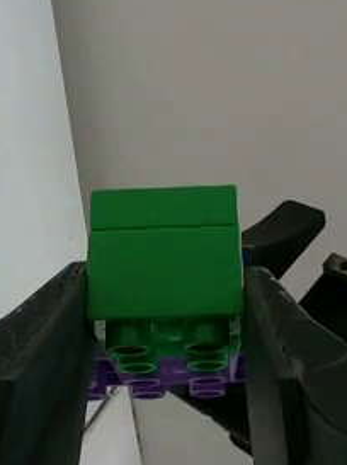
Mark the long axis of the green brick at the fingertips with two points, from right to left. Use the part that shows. 236,206 and 91,211
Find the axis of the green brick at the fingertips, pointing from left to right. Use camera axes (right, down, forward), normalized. (1.00, -0.03, -0.05)
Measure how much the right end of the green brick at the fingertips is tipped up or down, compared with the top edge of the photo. 2° up
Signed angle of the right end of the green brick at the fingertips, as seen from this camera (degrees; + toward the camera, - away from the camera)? 4
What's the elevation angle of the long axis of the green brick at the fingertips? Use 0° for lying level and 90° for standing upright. 80°
